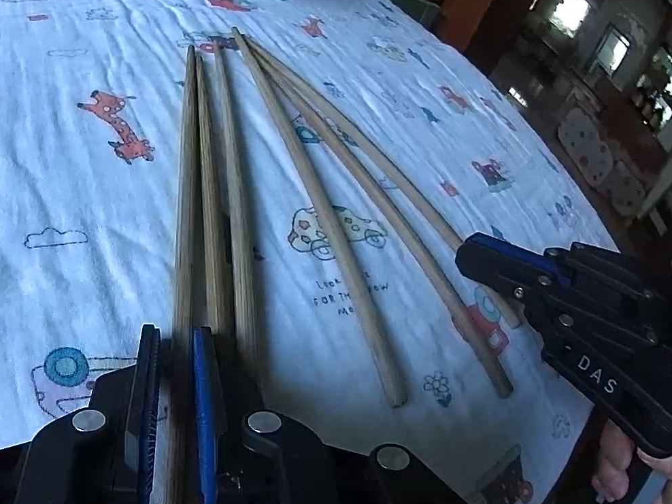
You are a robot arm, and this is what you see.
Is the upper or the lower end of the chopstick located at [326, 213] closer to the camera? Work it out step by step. Ends: upper [231, 29]; lower [398, 406]
Axis, lower to upper (right, down, forward): [-0.36, -0.84, 0.41]
Result: the lower end
